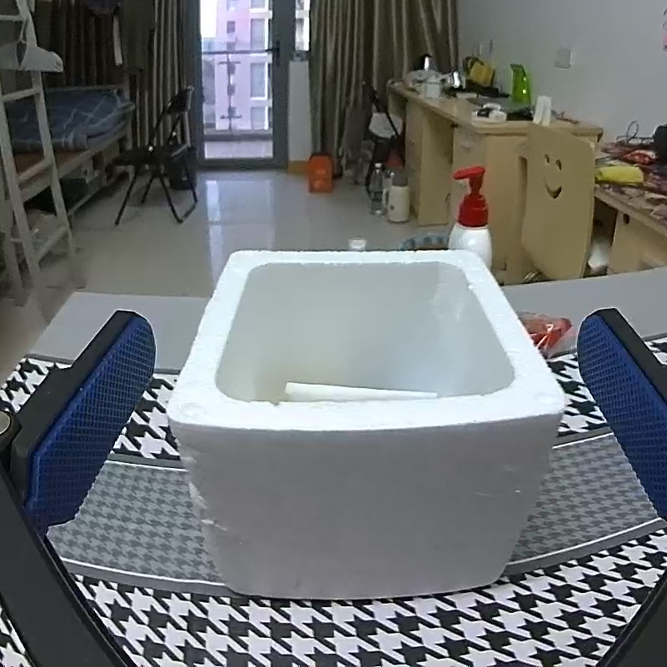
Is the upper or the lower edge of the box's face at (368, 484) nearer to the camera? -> upper
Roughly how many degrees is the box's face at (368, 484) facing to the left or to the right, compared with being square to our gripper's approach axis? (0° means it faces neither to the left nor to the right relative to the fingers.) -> right by 3 degrees
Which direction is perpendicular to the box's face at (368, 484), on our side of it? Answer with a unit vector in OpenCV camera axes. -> x=0.00, y=0.54, z=-0.84
